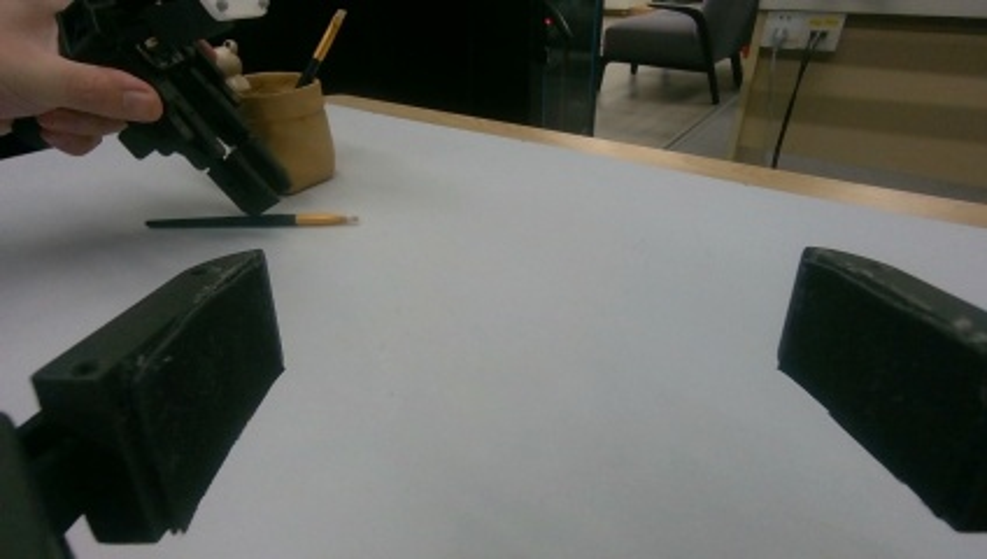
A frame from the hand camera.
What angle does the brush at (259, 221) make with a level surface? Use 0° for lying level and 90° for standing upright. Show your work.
Ends: right (357, 219); left (145, 224)
Axis, left to right (right, down, forward): (1.00, -0.01, -0.05)
Up: (-0.03, -0.84, -0.54)
Result: 1 deg
